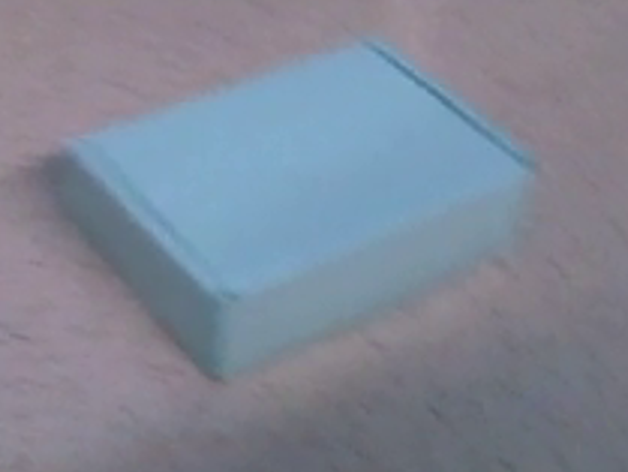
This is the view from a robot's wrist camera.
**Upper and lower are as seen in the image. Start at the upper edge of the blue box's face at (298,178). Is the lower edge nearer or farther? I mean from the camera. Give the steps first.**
Normal (right, down, forward): (0.16, -0.73, -0.67)
Result: Nearer

